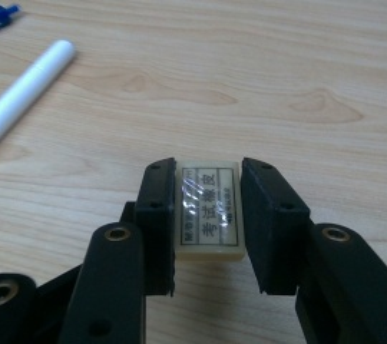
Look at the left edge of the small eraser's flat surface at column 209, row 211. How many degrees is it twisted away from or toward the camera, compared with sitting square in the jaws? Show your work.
Normal (right, down, forward): [0.07, -0.53, -0.85]
Line between the fingertips: [1.00, 0.01, 0.06]
Result: Toward by 1°
